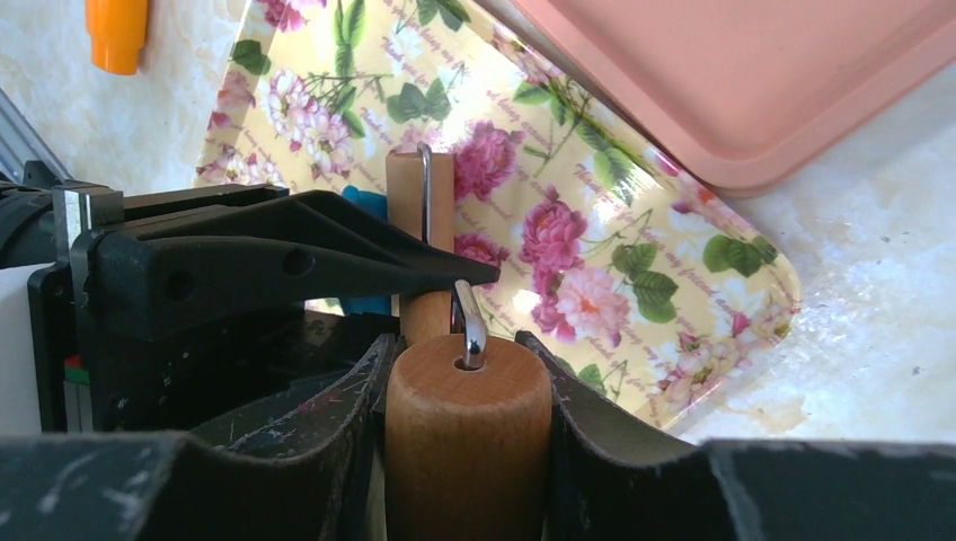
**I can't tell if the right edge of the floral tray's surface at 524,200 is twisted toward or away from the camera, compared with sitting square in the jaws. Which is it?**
toward

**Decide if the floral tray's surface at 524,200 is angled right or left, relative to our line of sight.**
left

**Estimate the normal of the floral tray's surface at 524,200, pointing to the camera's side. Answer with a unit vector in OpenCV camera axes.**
[-0.48, 0.21, -0.85]

